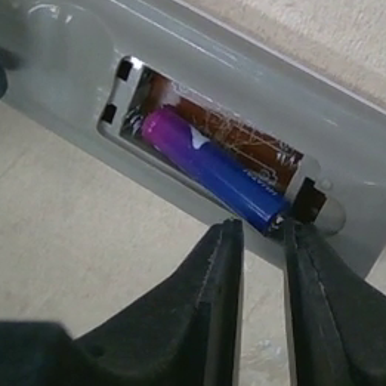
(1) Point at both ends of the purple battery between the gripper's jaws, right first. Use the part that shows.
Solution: (277, 221) and (146, 116)
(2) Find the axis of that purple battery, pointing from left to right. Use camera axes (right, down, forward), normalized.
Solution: x=0.74, y=0.61, z=-0.27
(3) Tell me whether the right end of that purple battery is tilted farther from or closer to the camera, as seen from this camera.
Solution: Closer
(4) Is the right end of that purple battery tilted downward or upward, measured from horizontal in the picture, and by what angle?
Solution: 39° down
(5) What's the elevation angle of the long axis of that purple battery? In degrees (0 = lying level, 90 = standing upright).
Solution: 8°
